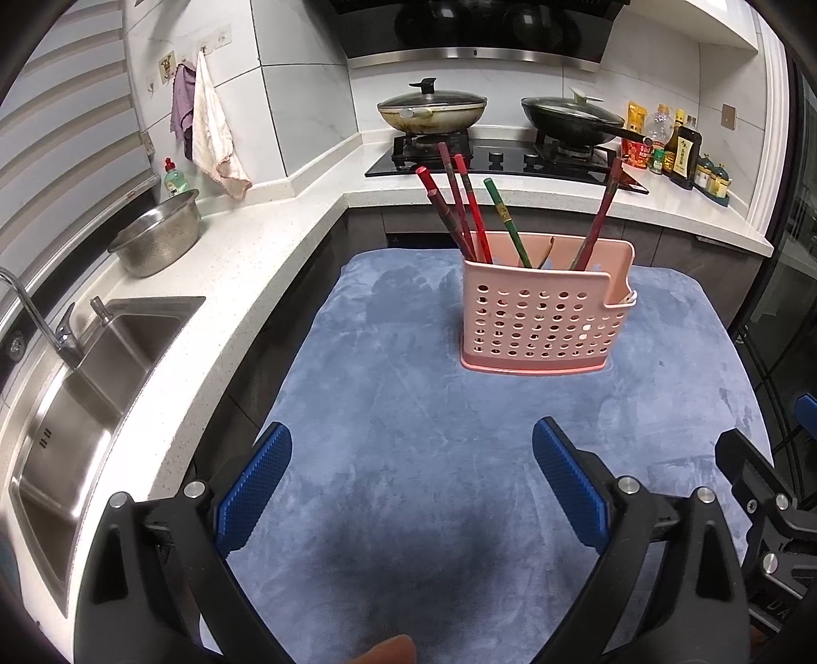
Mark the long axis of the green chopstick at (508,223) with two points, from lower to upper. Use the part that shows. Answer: (529,269) and (486,178)
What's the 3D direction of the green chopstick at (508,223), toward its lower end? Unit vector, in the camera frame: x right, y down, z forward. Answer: (0.53, 0.65, 0.54)
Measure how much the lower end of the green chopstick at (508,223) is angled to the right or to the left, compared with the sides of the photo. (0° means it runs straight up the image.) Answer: 25 deg right
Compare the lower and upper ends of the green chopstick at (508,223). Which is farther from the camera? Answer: lower
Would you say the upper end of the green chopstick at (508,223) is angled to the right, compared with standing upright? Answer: no
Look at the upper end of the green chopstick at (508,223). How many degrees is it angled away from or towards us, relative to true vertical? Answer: 2 deg towards
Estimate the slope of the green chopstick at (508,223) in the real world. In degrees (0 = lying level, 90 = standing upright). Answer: 63 deg
